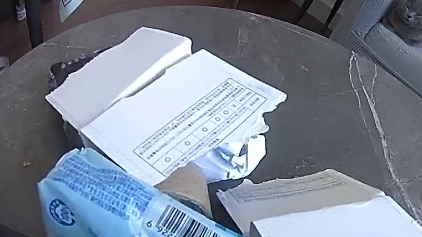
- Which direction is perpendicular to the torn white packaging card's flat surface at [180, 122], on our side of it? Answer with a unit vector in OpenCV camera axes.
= (0.06, -0.73, -0.68)
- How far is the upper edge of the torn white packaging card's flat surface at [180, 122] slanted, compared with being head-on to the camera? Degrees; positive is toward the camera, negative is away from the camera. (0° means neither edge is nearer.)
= -46
